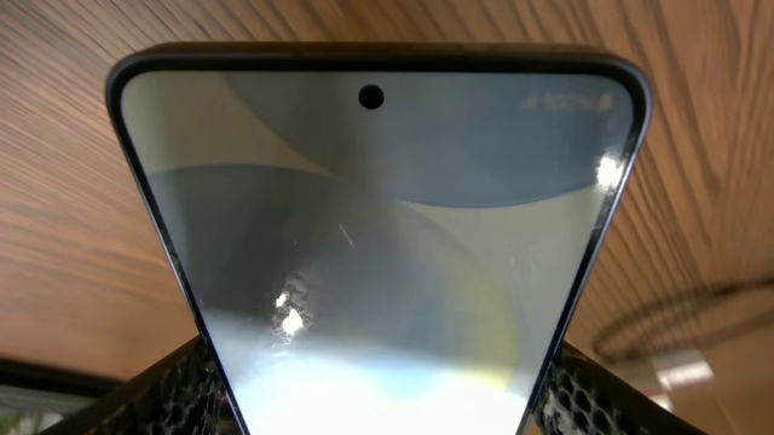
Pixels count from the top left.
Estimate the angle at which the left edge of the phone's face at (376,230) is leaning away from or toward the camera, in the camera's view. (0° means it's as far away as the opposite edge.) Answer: Away by 3°.
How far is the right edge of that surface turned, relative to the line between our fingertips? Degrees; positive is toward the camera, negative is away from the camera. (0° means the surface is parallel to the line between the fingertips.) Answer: 1
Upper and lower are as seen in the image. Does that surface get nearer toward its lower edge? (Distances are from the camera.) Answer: No.
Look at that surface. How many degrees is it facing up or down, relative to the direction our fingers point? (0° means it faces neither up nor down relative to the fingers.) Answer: Down by 7°.
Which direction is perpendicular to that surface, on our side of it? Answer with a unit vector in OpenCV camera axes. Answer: [-0.02, 0.55, -0.83]
